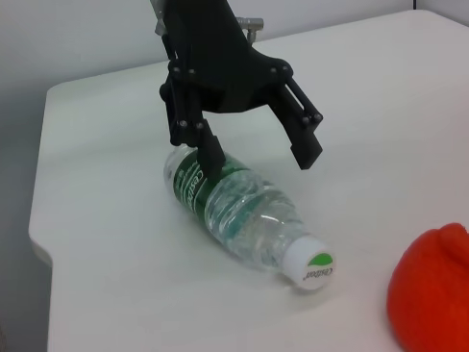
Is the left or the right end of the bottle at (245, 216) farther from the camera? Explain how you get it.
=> Ends: right (332, 276); left (165, 161)
Axis, left to right (right, down, forward): (0.66, 0.41, -0.63)
Result: left
